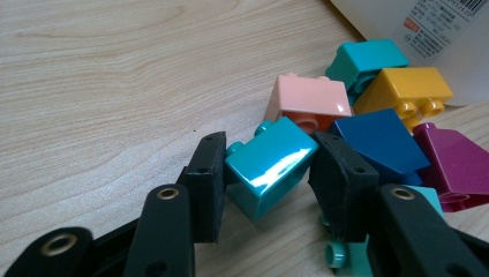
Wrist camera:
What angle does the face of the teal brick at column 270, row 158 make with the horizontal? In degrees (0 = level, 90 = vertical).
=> 7 degrees.
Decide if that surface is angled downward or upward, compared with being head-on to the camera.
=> Upward.
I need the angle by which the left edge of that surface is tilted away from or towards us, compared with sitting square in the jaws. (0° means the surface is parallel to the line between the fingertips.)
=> 1 degree towards us.
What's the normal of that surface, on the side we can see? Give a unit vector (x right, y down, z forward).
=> x=0.02, y=-0.51, z=-0.86
